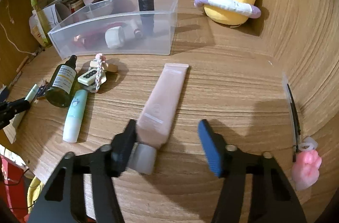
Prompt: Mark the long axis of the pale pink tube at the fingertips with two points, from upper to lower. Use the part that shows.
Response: column 177, row 60 and column 139, row 172

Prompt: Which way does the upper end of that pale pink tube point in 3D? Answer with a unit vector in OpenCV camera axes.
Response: x=0.24, y=-0.84, z=0.49

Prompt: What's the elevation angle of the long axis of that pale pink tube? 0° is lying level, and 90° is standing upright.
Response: 2°

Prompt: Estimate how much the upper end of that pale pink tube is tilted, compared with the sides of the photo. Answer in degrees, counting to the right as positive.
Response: 19

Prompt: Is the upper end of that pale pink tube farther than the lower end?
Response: yes

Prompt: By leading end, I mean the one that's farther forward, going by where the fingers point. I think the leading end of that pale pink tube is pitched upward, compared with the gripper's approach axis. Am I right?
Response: yes

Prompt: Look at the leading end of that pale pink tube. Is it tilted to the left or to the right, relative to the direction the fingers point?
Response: right

